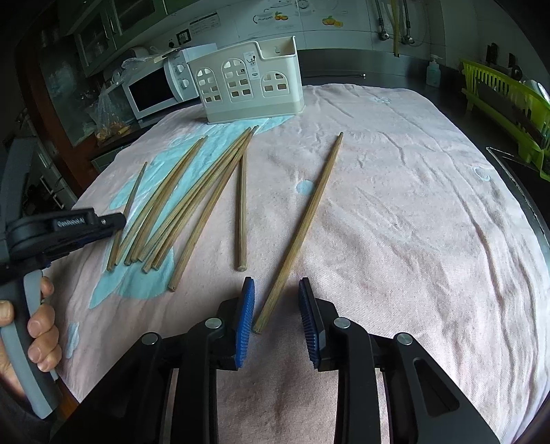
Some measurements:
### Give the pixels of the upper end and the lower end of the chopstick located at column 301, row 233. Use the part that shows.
column 341, row 132 and column 256, row 332

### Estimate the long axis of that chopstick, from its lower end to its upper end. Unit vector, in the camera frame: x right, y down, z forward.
x=0.39, y=-0.73, z=0.56

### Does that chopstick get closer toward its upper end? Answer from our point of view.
No

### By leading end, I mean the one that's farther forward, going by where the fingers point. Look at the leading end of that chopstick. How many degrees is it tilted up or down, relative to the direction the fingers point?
40° up

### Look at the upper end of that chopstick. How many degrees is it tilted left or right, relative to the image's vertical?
23° right

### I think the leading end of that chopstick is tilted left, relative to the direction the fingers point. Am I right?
No

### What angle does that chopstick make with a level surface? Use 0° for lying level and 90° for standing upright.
0°

